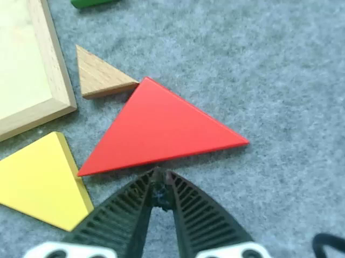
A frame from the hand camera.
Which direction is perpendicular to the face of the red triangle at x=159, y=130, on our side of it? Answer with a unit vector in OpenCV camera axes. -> [-0.15, -0.15, -0.98]
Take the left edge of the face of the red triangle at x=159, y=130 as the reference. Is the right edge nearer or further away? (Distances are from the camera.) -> nearer
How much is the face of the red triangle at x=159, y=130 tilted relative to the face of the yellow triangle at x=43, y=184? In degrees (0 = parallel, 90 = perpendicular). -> 1°
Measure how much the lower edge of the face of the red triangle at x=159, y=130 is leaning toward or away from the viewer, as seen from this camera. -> 8° toward the viewer
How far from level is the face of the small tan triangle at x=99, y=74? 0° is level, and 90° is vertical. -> 2°
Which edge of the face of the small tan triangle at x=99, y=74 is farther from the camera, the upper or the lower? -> the upper edge
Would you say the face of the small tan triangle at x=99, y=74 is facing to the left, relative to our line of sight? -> yes
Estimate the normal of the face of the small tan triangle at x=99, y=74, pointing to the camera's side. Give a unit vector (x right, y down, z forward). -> [-0.16, -0.18, -0.97]
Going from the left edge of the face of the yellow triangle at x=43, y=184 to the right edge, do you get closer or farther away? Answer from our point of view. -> closer
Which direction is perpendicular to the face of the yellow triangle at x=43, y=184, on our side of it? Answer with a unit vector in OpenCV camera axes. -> [-0.15, -0.16, -0.98]
